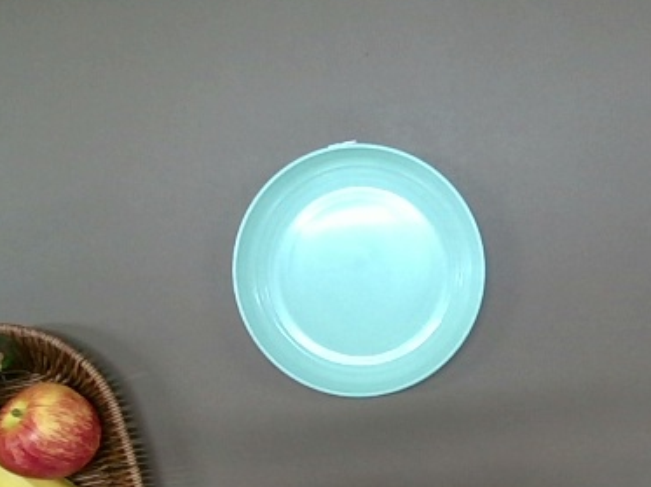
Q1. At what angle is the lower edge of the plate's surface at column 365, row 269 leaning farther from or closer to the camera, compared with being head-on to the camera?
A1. 1 deg closer to the camera.

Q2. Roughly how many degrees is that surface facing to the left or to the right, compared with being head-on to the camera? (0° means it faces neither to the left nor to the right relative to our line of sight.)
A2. 3 deg to the left.

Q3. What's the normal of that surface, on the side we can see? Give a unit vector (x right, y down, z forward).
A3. [-0.12, -0.05, -0.99]

